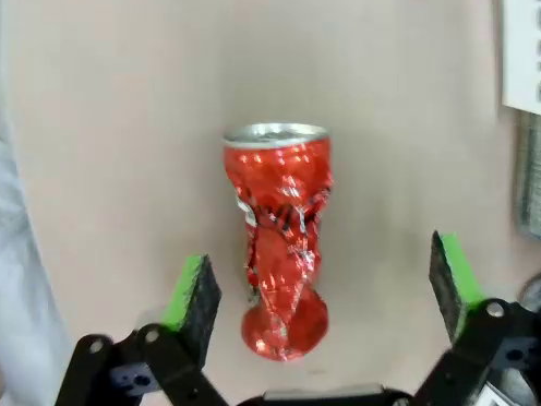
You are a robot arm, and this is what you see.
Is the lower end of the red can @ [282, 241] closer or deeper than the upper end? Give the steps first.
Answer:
Ends: lower [286, 359]; upper [280, 123]
Axis, upper to lower (right, down, forward): (0.03, 0.92, 0.40)
Result: Deeper.
